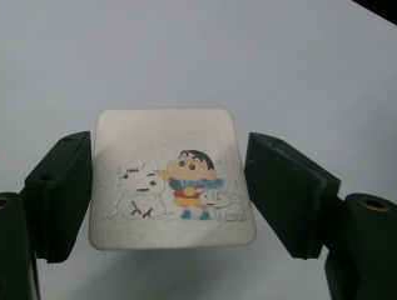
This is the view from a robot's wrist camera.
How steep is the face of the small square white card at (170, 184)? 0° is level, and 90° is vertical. 5°
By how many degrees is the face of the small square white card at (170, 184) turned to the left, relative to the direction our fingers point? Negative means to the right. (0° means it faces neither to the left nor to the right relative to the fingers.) -1
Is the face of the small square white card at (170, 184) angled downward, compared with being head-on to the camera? nope
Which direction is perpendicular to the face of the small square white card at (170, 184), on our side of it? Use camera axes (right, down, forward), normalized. x=0.17, y=-0.44, z=-0.88
